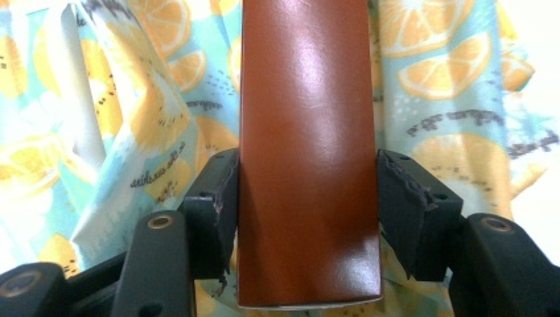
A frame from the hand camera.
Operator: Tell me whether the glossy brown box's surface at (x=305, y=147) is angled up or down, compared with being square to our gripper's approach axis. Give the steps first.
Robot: Normal (right, down, forward): x=0.02, y=-0.17, z=-0.98
Fingers: x=-0.01, y=-0.31, z=0.95
Result: Up.
